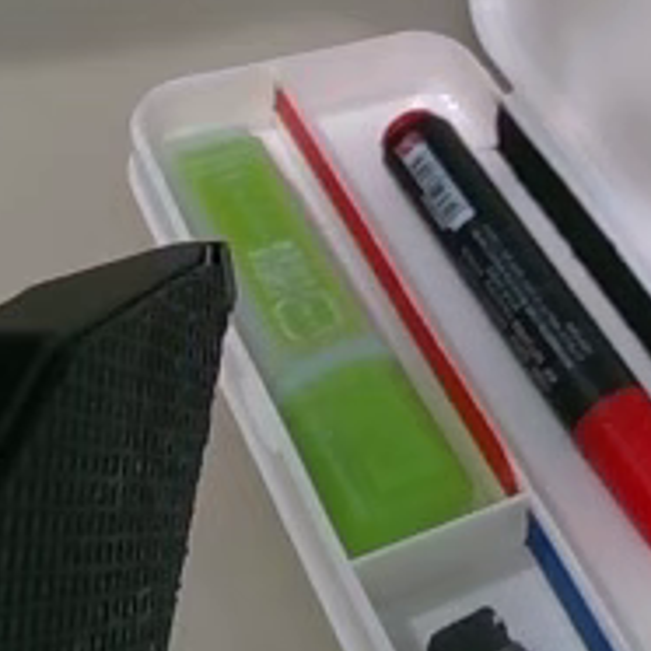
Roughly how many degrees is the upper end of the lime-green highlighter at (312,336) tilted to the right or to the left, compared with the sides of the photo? 28 degrees to the left.
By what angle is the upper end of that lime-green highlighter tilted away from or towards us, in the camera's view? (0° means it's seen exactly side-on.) 40 degrees away from us.
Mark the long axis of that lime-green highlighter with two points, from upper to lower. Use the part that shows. (207,133) and (419,538)
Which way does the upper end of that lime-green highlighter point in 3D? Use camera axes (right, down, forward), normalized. (-0.36, -0.68, 0.63)
